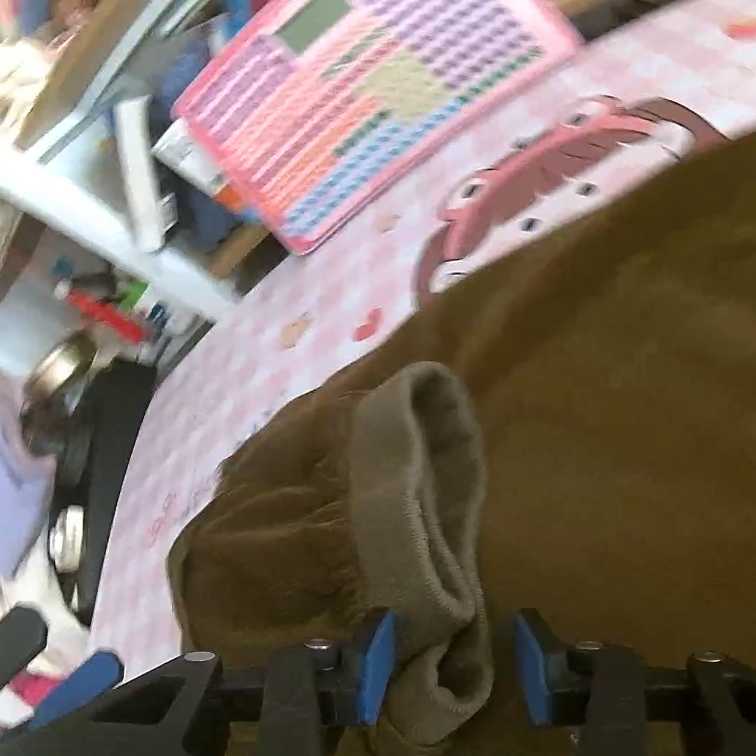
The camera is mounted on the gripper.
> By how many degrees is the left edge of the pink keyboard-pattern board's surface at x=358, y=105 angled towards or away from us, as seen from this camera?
18 degrees away.
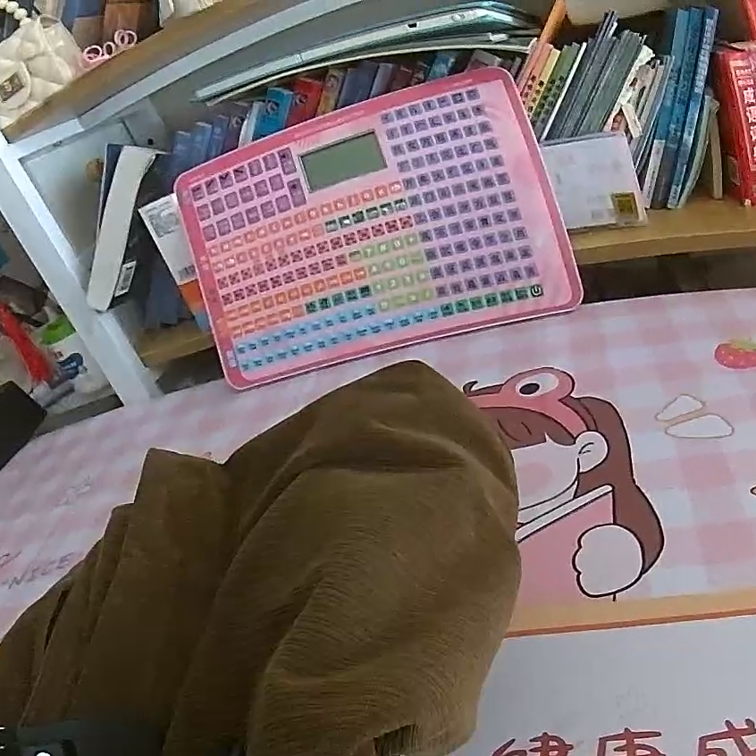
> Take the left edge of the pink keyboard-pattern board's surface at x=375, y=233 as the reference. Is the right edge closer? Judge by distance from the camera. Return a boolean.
True
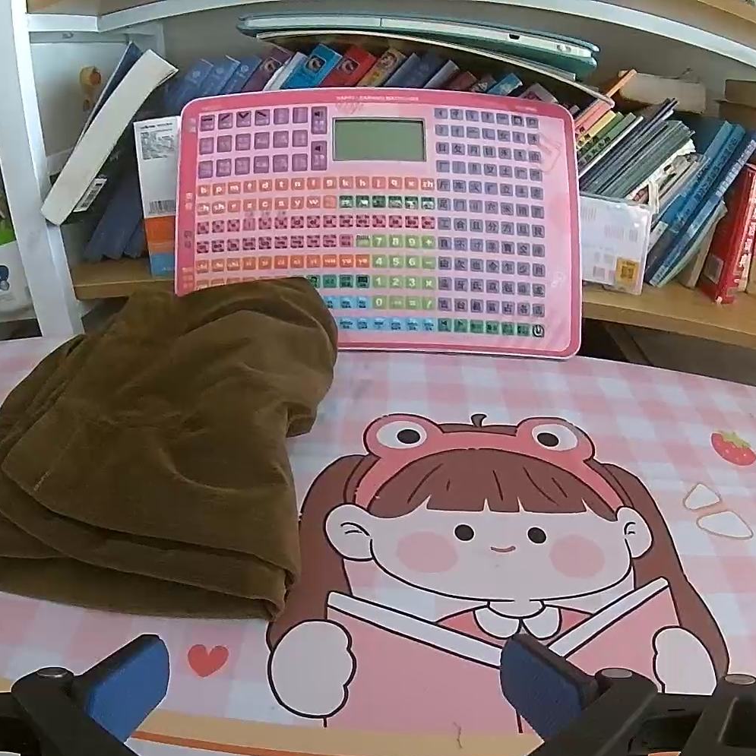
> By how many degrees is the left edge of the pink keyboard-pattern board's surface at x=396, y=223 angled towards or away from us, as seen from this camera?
3 degrees towards.
